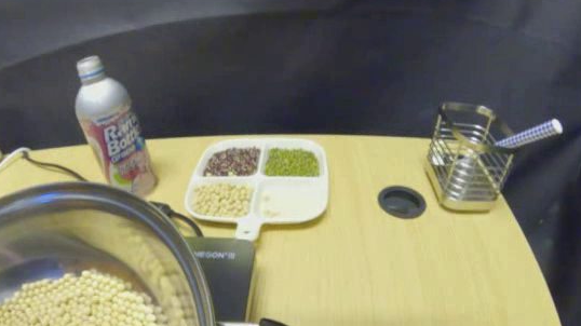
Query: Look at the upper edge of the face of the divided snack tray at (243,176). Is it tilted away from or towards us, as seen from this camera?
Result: away
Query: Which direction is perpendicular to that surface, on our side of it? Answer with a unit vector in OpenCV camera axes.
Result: [-0.07, -0.81, -0.59]
